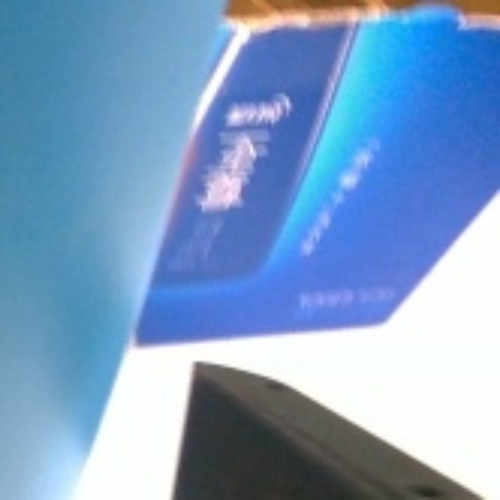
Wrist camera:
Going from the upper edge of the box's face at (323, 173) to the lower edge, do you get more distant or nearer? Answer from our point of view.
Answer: more distant
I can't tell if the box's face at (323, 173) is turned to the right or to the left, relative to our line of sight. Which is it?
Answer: to the right
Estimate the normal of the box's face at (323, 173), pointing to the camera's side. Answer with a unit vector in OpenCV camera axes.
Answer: [0.39, 0.67, -0.63]
